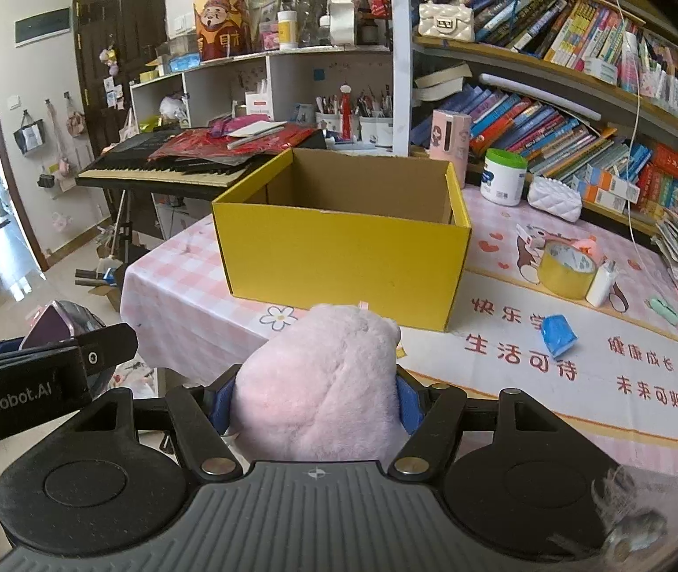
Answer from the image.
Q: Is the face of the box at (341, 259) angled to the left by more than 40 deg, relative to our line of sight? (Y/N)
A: N
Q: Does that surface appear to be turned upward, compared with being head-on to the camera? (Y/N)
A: N
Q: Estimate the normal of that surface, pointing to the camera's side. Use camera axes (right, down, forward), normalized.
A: (-0.24, 0.60, -0.77)
